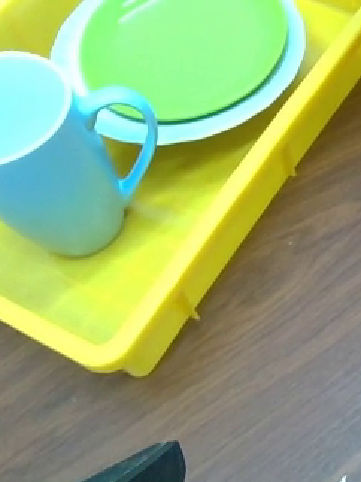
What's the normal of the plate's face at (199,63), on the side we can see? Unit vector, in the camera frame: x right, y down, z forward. [-0.33, -0.51, -0.79]
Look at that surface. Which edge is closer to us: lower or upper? the lower edge
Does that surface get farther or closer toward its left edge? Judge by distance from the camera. farther
